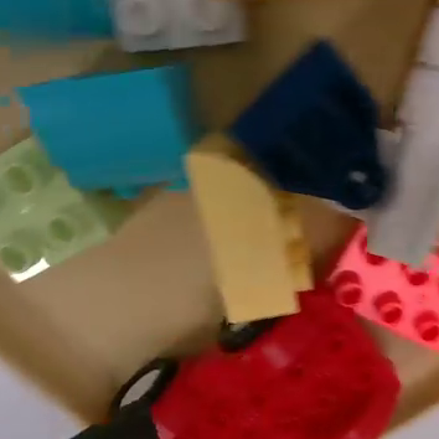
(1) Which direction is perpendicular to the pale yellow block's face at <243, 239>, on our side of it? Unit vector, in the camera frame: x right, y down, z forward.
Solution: [-0.18, 0.35, -0.92]
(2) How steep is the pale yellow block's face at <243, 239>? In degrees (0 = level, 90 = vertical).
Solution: 3 degrees.
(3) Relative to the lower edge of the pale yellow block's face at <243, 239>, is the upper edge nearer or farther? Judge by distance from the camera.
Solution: Nearer.
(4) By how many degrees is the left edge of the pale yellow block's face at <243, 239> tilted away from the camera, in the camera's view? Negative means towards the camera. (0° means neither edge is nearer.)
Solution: 8
